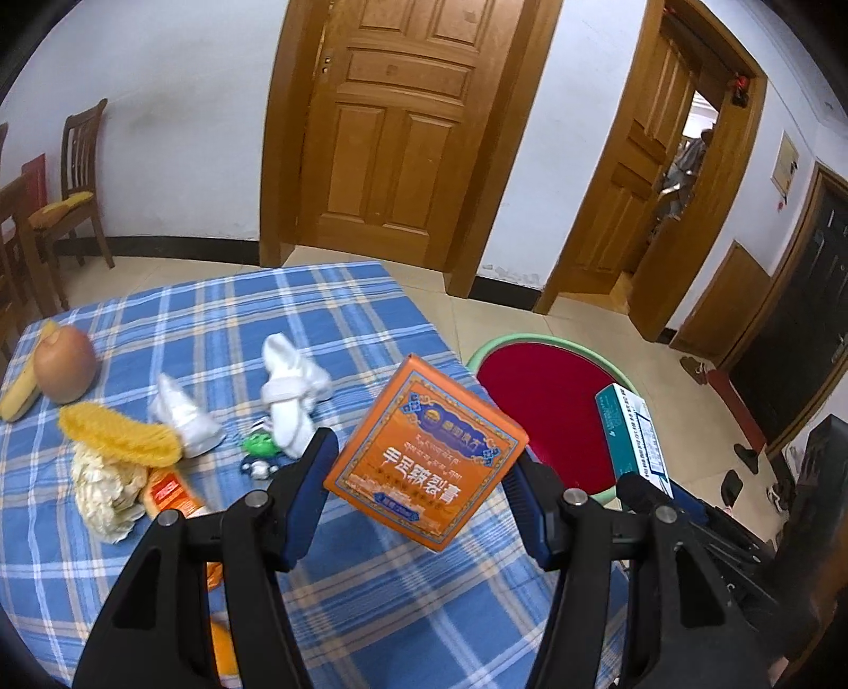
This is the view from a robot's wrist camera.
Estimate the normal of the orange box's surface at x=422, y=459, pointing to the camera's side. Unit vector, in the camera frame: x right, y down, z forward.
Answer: [0.04, -0.07, -1.00]
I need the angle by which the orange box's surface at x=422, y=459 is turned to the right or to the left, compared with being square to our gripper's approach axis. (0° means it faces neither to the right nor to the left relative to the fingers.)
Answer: 1° to the right
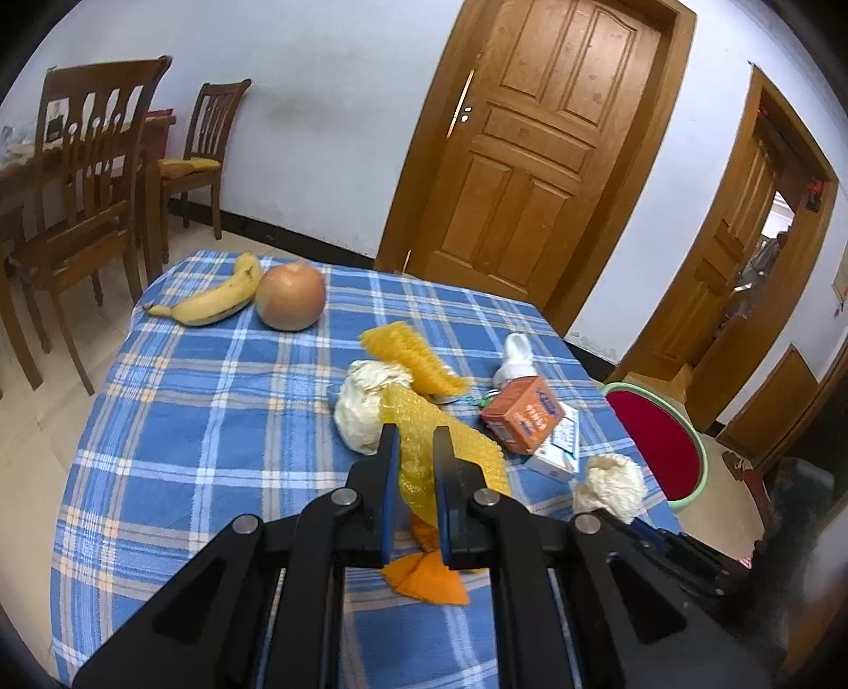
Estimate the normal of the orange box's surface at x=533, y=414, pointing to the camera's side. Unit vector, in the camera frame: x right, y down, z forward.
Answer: [0.29, -0.18, -0.94]
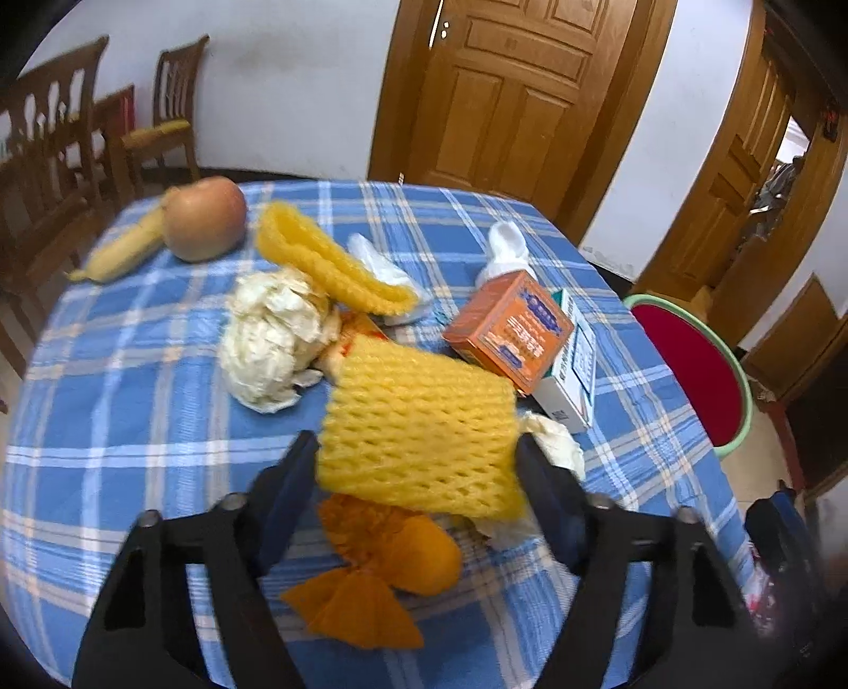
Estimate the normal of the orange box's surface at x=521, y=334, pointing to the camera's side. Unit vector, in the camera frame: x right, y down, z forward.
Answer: [0.23, 0.01, -0.97]
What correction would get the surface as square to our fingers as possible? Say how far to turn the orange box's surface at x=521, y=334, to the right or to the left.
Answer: turn it 12° to the left
